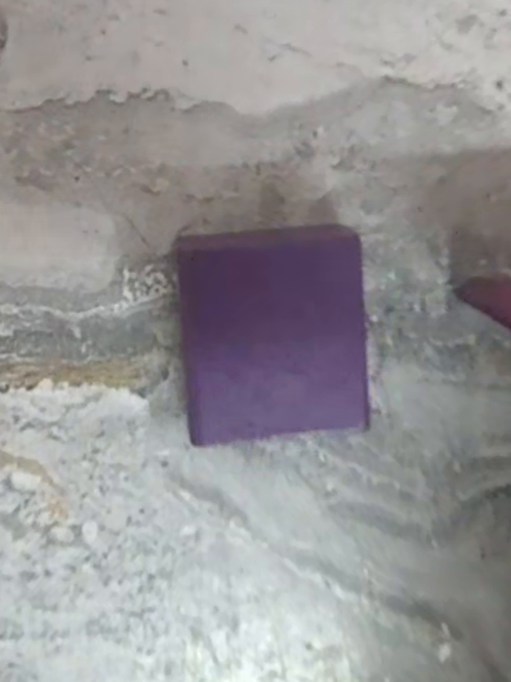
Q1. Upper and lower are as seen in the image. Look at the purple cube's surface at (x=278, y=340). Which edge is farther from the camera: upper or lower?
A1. Lower

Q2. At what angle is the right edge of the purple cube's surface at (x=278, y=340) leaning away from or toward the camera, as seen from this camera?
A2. 8° away

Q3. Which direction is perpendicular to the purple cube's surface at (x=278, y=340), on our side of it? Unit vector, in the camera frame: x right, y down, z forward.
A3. [0.10, 0.24, -0.96]

